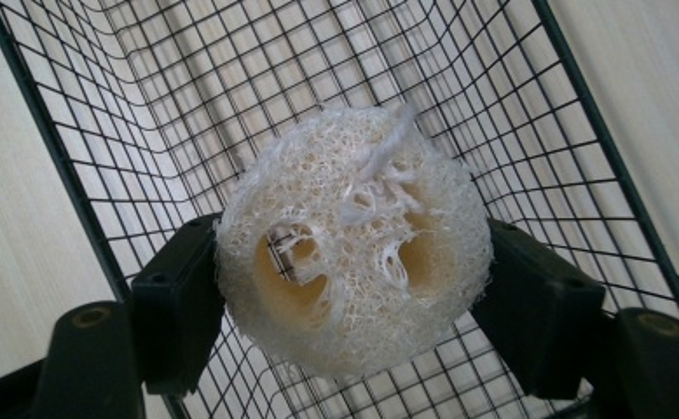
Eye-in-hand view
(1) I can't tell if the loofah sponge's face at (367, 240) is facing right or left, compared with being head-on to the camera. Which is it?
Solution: right
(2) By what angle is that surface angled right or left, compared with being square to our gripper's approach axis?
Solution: right by 1°
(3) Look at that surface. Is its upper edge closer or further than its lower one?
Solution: closer
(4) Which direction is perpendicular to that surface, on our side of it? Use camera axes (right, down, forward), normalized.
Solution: x=0.10, y=0.19, z=-0.98
